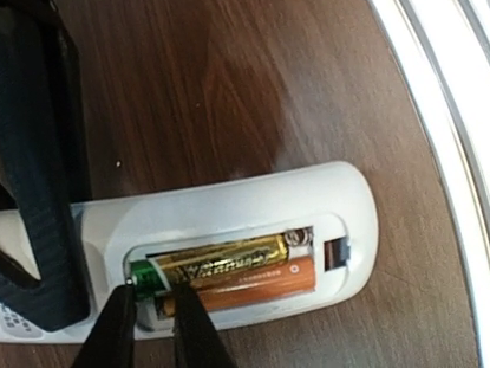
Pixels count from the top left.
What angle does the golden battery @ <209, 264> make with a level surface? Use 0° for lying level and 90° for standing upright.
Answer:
27°
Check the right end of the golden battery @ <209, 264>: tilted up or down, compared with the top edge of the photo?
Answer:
Up
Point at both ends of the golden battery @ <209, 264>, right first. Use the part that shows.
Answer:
<286, 244> and <131, 279>
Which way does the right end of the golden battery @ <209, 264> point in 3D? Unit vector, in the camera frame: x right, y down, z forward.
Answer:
(0.95, -0.22, 0.23)
